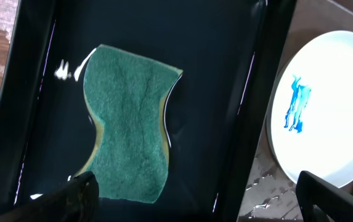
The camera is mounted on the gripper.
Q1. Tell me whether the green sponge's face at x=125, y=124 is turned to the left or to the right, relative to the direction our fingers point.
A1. right

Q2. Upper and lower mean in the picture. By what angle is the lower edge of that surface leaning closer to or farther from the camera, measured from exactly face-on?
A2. 11 degrees farther

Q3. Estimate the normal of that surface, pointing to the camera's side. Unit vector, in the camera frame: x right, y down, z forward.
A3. [0.20, 0.12, -0.97]

